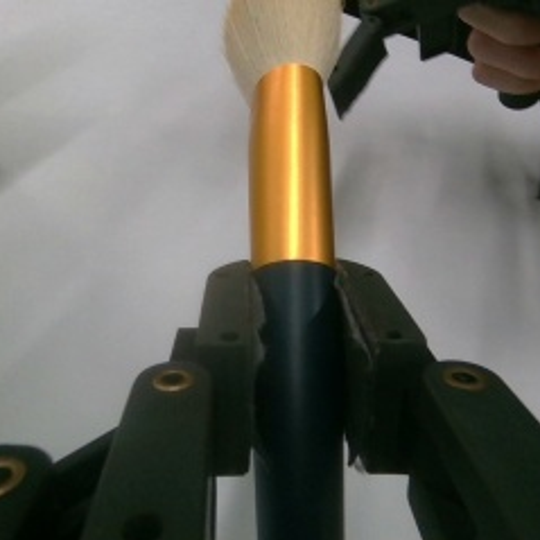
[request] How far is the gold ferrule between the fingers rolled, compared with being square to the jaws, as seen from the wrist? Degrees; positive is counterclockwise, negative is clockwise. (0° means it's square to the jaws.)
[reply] -2
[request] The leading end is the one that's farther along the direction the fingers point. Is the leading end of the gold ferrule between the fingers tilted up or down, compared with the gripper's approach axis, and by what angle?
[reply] 56 degrees up.
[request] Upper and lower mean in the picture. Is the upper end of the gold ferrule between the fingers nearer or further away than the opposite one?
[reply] Further away.
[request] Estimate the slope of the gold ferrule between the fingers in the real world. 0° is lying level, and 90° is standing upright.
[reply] 26 degrees.
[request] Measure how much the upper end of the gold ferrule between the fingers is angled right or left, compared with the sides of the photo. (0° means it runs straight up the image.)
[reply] 0 degrees.
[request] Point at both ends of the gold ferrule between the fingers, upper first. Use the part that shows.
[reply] (287, 64) and (288, 267)
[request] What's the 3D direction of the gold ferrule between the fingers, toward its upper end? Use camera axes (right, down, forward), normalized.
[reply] [0.01, -0.96, 0.29]
